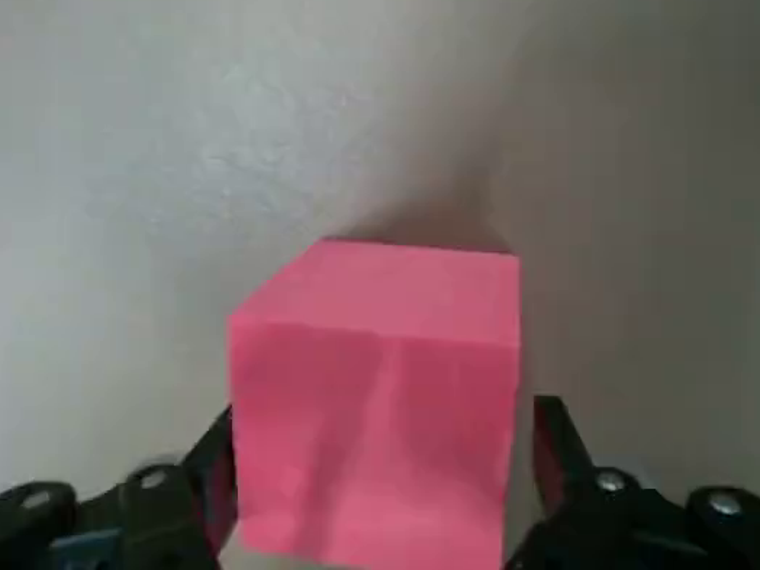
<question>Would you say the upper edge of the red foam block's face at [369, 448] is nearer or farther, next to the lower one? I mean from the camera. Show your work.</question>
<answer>Normal (right, down, forward): x=-0.21, y=0.36, z=-0.91
Result: nearer</answer>
